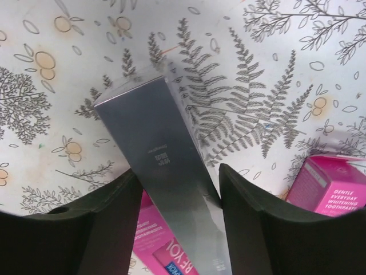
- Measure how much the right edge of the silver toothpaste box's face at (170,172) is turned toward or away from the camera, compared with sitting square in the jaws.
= 2 degrees away
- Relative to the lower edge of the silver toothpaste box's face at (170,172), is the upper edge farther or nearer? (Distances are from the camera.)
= nearer
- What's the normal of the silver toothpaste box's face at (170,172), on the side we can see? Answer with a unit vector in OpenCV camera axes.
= [0.03, 0.45, -0.89]
